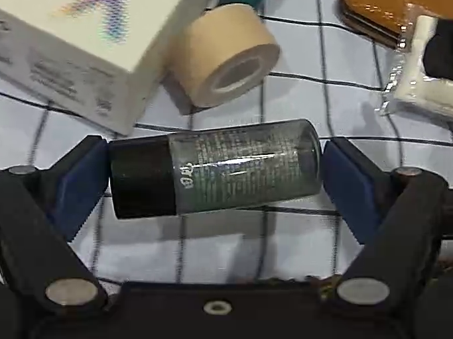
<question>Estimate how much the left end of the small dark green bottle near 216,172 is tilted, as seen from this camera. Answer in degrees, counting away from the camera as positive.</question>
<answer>-5</answer>
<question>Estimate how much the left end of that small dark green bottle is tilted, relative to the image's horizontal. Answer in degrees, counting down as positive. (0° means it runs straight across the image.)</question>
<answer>8</answer>
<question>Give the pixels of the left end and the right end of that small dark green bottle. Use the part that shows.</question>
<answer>111,184 and 321,155</answer>
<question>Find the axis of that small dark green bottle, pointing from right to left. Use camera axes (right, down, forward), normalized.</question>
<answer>x=-0.98, y=0.14, z=-0.10</answer>
